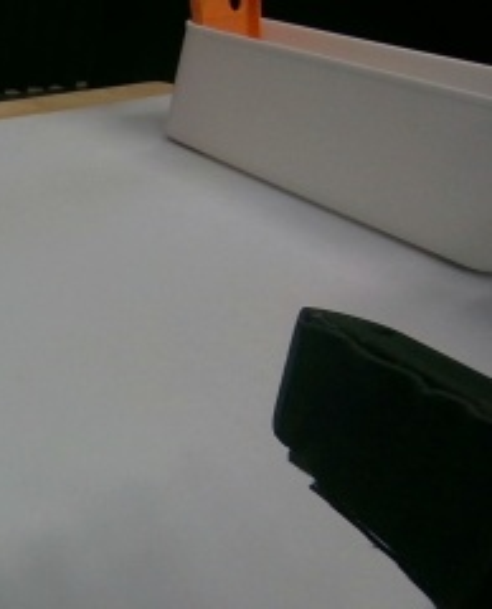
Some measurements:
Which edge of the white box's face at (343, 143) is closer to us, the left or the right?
right

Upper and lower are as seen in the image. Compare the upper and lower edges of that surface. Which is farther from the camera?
lower

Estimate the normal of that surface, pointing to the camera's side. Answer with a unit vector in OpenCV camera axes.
(-0.56, 0.32, -0.77)

